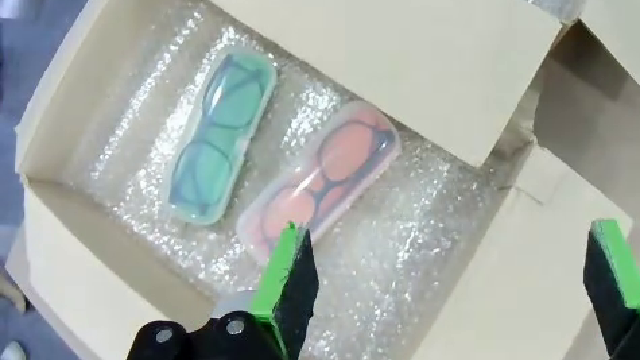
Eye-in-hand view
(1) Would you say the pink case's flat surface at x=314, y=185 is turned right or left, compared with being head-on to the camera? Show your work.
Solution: Normal (right, down, forward): x=-0.18, y=-0.09, z=-0.98
Result: Left
